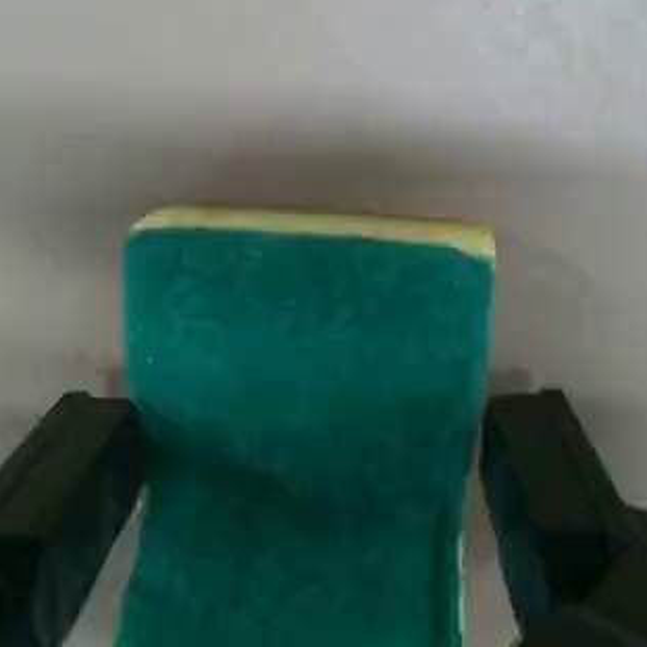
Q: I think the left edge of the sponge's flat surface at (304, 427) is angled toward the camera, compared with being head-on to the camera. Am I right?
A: No.
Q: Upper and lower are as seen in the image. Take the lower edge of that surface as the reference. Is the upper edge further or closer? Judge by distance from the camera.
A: Closer.
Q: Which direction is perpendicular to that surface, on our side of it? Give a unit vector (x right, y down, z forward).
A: (-0.12, 0.28, -0.95)
